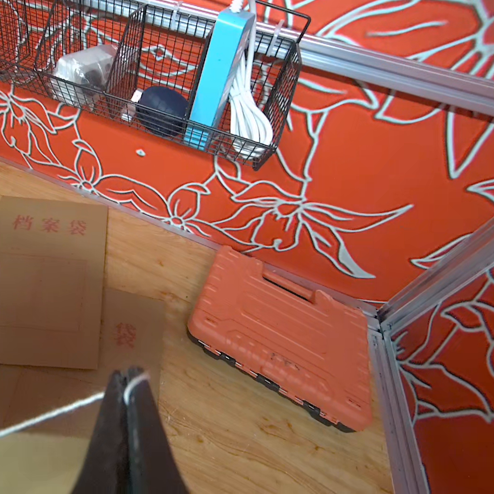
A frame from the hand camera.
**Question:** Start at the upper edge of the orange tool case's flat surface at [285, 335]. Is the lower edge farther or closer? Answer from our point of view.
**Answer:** Closer

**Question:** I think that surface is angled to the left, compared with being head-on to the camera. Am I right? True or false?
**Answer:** False

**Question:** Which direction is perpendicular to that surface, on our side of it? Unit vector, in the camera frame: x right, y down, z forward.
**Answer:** (0.37, -0.64, -0.67)

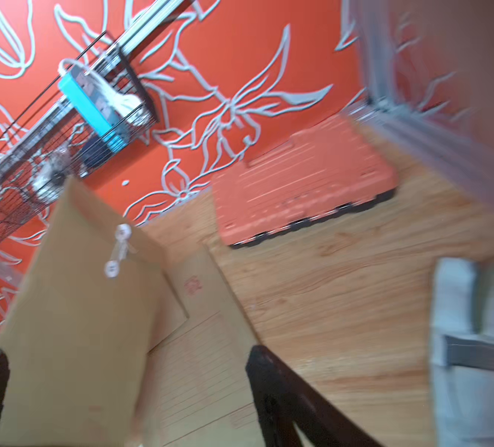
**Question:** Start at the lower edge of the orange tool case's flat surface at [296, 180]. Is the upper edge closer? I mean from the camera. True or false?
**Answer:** False

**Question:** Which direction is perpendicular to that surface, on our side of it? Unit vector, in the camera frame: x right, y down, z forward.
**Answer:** (-0.34, -0.58, -0.74)

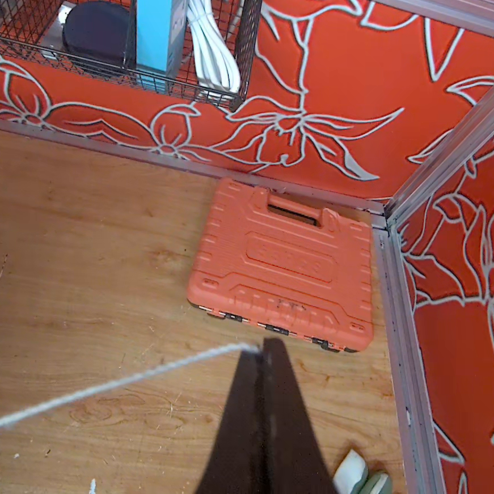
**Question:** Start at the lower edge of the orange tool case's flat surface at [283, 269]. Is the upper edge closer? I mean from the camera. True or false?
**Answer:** False

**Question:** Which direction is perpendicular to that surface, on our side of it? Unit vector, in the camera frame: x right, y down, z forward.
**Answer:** (0.22, -0.45, -0.86)

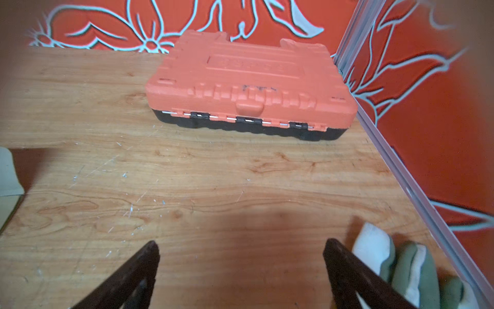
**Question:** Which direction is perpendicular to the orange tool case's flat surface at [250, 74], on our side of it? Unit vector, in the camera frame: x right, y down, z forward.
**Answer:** (0.08, -0.63, -0.78)

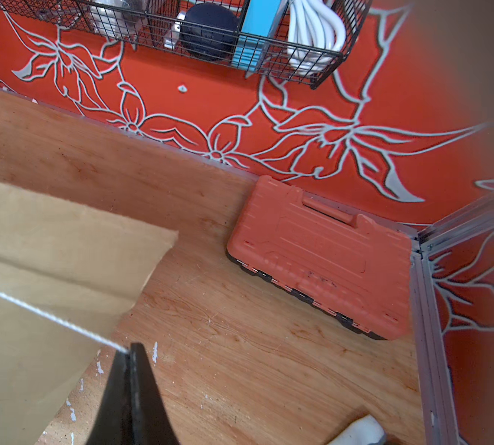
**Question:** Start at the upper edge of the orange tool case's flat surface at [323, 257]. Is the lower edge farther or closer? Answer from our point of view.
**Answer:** Closer

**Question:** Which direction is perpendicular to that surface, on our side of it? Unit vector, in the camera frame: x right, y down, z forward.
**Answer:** (0.36, -0.55, -0.76)

